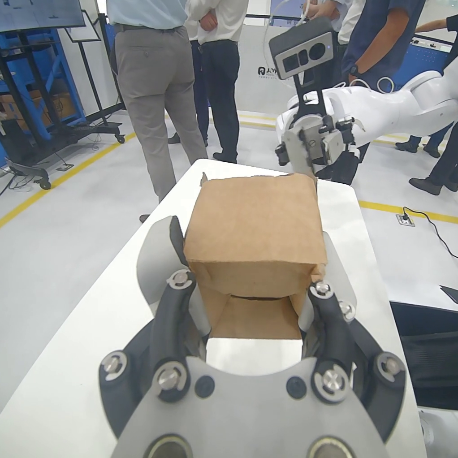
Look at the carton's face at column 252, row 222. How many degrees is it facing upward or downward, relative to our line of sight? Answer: Upward by 49°.
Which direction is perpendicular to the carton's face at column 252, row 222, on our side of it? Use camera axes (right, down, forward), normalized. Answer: x=-0.13, y=-0.73, z=-0.67
